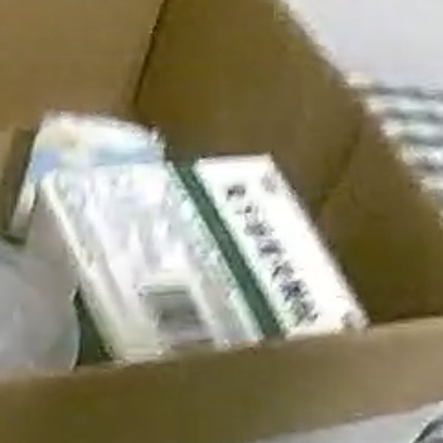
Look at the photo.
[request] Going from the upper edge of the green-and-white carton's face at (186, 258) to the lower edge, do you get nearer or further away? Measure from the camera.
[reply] Nearer
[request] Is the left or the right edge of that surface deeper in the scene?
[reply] The right edge
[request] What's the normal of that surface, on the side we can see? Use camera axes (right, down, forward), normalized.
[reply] x=0.29, y=-0.68, z=-0.67
